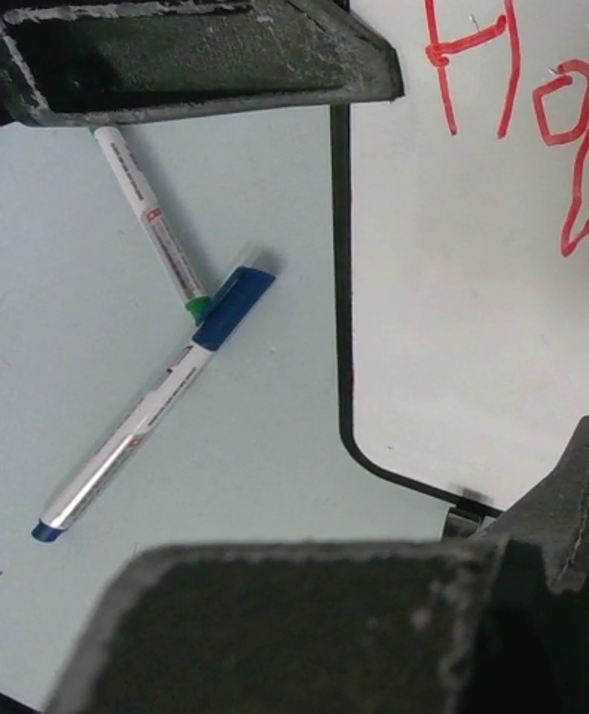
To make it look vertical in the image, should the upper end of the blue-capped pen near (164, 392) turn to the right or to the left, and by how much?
Turn it left by 39 degrees.
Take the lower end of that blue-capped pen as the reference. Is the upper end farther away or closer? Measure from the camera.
Closer.
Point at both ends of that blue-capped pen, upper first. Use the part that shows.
(264, 269) and (41, 541)
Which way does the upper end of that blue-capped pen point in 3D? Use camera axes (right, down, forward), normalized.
x=0.57, y=-0.81, z=-0.15
